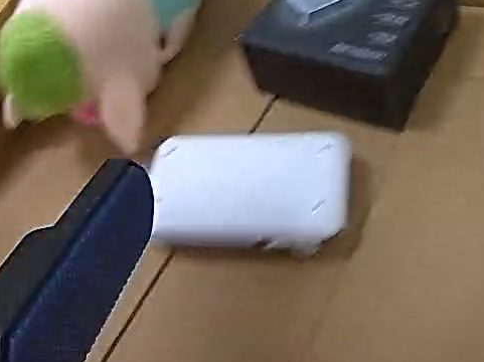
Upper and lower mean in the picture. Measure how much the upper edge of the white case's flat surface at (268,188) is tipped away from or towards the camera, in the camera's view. 33° away from the camera.
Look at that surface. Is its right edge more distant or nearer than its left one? Nearer.
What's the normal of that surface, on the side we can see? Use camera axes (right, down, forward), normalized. x=-0.25, y=-0.55, z=-0.80
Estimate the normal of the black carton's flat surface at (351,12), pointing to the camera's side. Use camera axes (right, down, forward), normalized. x=-0.32, y=-0.55, z=-0.77
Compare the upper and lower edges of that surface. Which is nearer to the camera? The lower edge.
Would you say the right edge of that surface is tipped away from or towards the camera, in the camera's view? Towards the camera.
